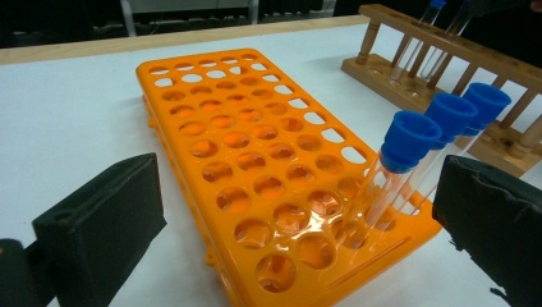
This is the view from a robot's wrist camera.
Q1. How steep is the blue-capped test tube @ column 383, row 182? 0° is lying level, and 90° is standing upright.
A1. 82 degrees

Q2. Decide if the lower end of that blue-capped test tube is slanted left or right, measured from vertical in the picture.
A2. left

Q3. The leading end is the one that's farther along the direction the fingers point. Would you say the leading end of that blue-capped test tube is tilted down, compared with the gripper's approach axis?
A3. yes

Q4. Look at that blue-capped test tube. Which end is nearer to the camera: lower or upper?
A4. upper

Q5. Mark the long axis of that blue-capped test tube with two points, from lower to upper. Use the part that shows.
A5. column 347, row 247 and column 421, row 115

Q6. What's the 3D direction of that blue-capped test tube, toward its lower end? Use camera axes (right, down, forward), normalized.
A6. (-0.02, 0.66, 0.75)

